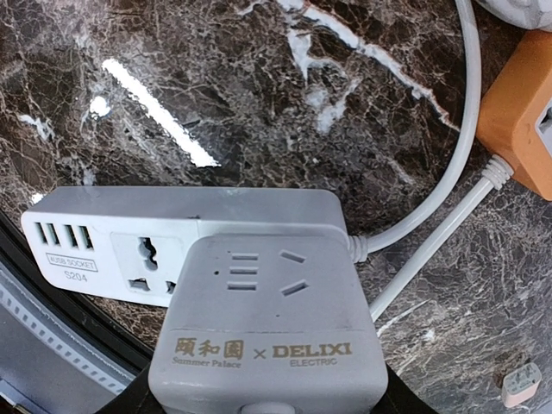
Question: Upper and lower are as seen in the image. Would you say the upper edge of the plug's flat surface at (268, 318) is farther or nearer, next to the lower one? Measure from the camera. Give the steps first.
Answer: Normal (right, down, forward): x=0.01, y=-0.87, z=-0.50
Result: Farther

